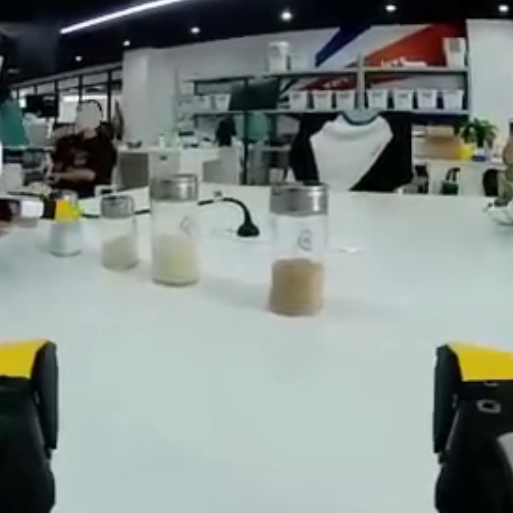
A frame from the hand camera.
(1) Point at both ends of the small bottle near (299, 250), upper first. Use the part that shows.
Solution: (302, 184) and (295, 316)
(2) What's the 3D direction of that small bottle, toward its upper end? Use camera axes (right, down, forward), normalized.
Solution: x=0.03, y=-0.96, z=-0.29
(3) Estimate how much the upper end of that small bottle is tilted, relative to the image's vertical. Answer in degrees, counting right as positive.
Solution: 3
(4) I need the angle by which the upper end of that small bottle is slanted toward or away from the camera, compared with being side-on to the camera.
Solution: 17° toward
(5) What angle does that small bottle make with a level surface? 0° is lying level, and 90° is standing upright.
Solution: 88°
